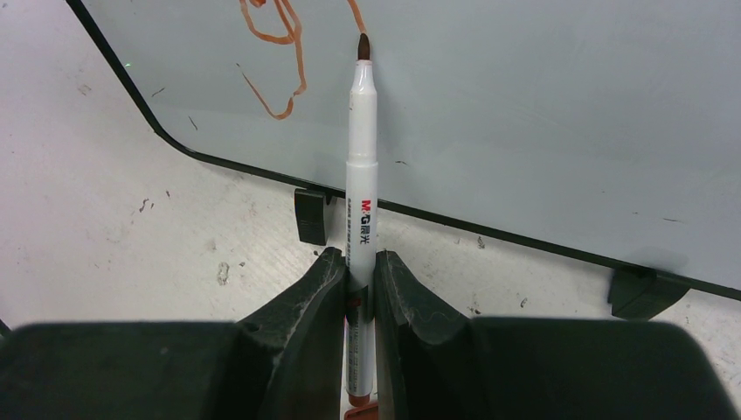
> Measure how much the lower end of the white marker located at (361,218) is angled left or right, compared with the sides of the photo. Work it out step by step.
Ends: lower (358,406); upper (365,33)
Result: 1 deg left
